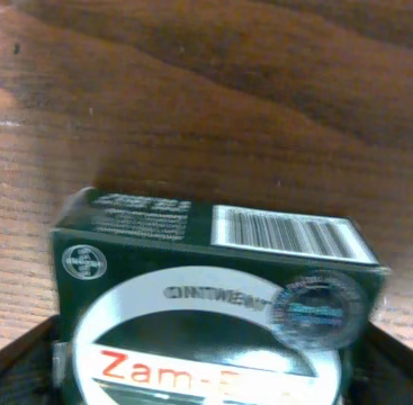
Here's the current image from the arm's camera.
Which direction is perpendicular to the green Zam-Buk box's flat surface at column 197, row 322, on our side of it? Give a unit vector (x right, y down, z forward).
[-0.02, 0.30, -0.95]
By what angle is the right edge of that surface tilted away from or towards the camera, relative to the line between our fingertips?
3 degrees towards the camera.
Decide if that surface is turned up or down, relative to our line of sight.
Down.
